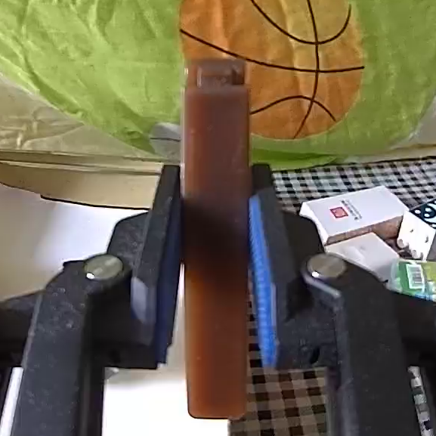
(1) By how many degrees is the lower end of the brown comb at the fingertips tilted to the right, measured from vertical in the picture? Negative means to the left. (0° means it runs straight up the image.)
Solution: 1
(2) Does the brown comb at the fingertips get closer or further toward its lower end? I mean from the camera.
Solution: further
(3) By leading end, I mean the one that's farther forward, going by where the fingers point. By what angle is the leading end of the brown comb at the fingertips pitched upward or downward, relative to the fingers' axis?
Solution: 72° up
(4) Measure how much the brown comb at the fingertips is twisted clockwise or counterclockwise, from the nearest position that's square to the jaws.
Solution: 2° CCW
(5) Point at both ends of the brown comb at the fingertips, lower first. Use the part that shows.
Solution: <220, 420> and <212, 59>
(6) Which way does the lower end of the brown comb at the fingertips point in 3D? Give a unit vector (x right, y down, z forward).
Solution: (0.02, 0.96, 0.28)
